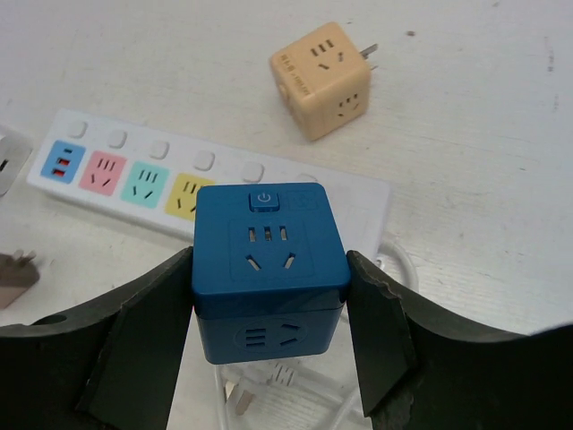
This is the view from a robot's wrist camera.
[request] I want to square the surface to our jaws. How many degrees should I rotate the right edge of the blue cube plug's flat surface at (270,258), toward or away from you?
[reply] Turn it 4° toward me
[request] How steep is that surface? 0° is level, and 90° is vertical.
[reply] 31°
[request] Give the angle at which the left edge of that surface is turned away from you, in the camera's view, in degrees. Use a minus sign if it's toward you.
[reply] -2
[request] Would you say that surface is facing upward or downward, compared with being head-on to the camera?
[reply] Up
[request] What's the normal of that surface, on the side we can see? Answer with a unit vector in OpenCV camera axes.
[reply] [0.07, -0.68, -0.73]
